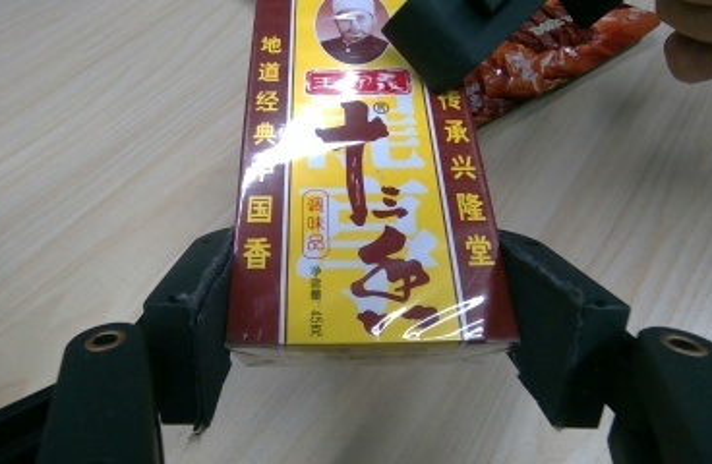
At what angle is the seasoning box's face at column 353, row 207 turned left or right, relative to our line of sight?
4 degrees right
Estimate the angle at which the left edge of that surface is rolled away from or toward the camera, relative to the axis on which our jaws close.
1 degree toward
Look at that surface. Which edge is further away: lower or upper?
upper
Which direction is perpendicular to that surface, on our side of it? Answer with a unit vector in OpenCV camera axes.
[0.07, -0.44, -0.90]
